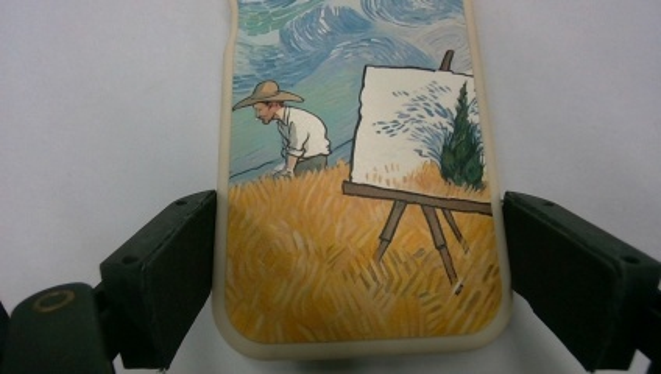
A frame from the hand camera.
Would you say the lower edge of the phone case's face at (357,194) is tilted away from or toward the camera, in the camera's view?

toward the camera

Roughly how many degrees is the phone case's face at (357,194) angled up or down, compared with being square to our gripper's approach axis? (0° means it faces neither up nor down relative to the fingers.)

30° up

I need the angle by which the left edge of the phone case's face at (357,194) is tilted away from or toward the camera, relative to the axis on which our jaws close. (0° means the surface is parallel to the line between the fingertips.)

1° away from the camera

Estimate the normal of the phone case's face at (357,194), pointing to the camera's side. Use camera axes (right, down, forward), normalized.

(-0.01, -0.21, -0.98)

